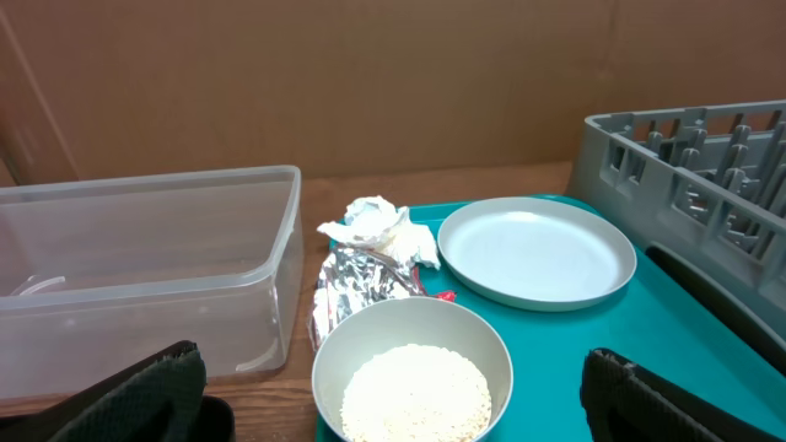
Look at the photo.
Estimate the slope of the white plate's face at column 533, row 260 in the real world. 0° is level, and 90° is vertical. 4 deg
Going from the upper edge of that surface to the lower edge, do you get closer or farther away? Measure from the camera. Closer
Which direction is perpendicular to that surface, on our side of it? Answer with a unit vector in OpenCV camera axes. x=-0.04, y=-0.85, z=-0.53
